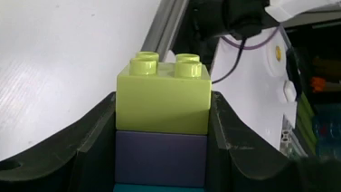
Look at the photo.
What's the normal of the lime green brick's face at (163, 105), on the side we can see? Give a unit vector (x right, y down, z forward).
[-0.04, 0.17, -0.98]

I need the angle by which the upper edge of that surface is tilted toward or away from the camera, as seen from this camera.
Toward by 12°.

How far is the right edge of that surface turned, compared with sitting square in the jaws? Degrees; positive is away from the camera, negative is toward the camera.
-2

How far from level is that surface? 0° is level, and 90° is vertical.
58°.

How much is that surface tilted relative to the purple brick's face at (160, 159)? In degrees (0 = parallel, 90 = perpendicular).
2°.

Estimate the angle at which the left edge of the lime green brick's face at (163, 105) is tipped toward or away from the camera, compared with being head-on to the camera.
Away by 3°.

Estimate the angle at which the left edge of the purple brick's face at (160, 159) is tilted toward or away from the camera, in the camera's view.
Away by 4°.

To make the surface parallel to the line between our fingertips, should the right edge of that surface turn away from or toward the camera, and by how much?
Turn it away from the camera by 2°.

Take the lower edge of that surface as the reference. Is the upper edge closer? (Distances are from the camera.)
Yes.

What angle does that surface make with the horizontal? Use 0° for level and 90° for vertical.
57°.

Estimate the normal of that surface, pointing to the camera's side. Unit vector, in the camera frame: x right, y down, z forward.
[-0.04, 0.14, -0.99]

